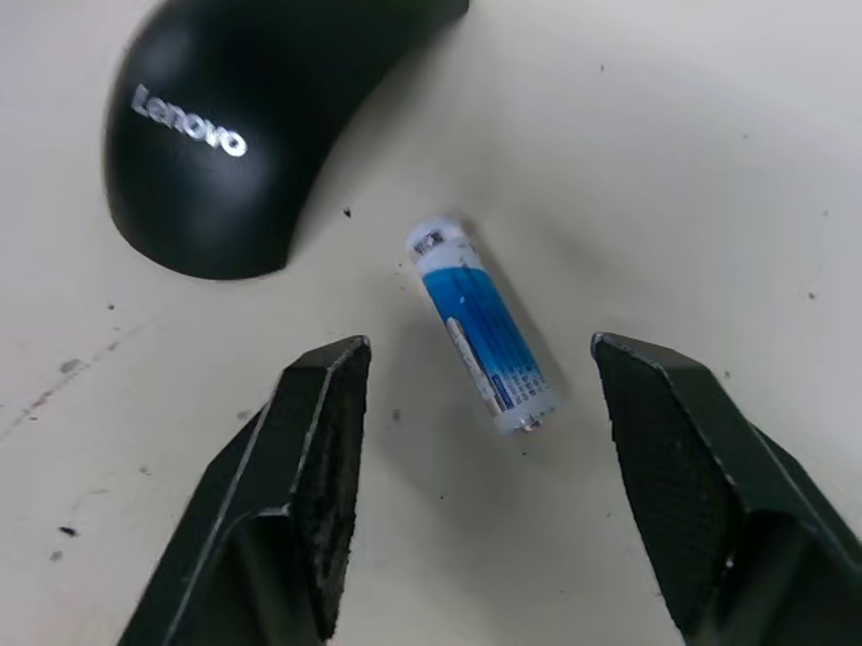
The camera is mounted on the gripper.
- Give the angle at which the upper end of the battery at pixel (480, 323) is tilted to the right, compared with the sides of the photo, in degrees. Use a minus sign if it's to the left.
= -27
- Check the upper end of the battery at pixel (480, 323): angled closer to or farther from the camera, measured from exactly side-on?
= Farther from the camera.
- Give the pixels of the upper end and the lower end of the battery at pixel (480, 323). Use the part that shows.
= (427, 220) and (534, 429)
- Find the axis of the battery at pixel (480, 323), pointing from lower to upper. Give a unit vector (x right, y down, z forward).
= (-0.41, -0.85, 0.32)
